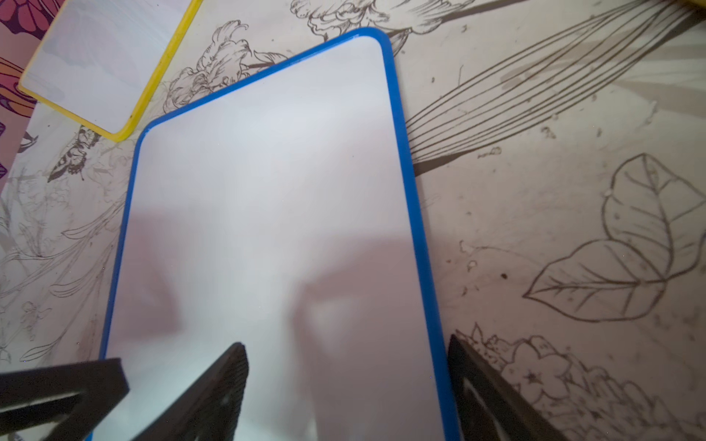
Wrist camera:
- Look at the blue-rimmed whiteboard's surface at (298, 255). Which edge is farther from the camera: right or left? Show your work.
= Normal (right, down, forward): [-0.32, -0.23, -0.92]
Result: The left edge.
